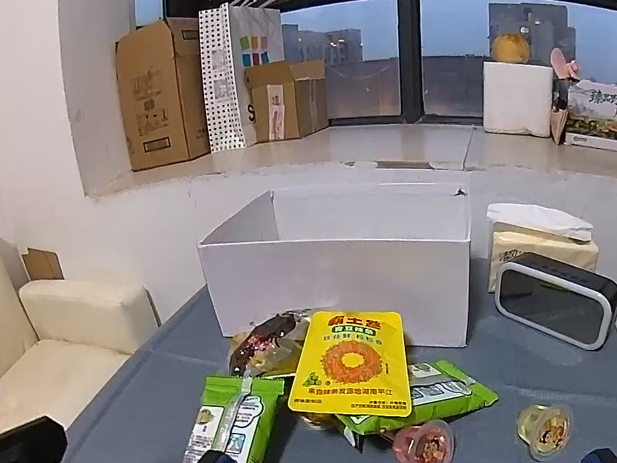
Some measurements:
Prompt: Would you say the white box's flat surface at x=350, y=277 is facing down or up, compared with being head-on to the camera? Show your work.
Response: Normal (right, down, forward): x=-0.31, y=0.38, z=-0.87
Result: down

